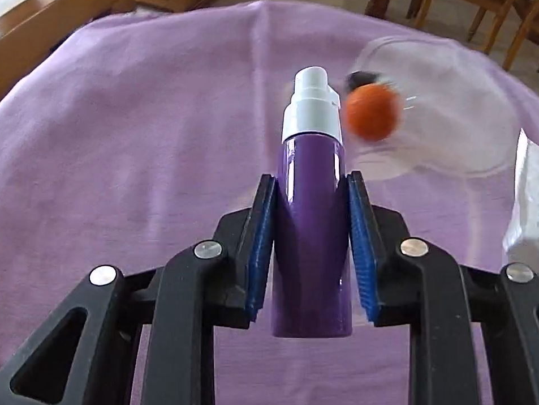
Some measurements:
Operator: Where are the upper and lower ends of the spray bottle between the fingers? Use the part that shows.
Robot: <311, 66> and <310, 338>
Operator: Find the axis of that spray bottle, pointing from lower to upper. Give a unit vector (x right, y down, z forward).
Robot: [0.06, -0.94, 0.34]
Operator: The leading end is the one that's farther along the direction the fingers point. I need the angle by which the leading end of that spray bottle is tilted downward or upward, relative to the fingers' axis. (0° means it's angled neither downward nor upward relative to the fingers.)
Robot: upward by 38°
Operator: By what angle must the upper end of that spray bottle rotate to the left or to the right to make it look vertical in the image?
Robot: 0°
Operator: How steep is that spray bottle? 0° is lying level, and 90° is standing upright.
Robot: 11°
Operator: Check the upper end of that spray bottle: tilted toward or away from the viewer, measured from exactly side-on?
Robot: away from the viewer
